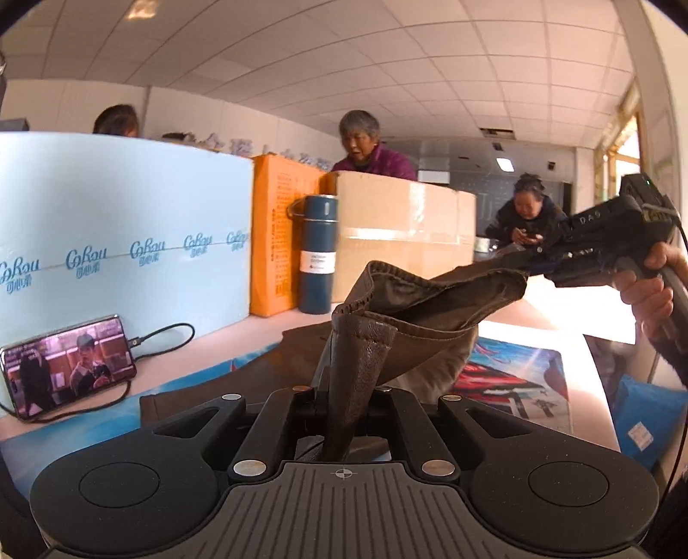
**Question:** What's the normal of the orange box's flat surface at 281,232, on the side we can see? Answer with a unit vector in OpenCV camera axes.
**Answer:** [0.89, 0.10, -0.44]

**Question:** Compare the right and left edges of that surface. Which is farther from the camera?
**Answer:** Right.

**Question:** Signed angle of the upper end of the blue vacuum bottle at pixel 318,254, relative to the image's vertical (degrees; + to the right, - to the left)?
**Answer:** 3

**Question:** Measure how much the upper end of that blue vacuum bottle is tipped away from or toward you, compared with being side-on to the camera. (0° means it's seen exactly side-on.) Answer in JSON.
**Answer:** {"direction": "toward", "degrees": 7}

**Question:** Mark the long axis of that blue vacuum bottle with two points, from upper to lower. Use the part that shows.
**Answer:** 322,194 and 315,314

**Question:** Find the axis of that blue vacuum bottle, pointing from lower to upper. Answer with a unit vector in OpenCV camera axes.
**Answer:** [0.07, -0.98, -0.20]

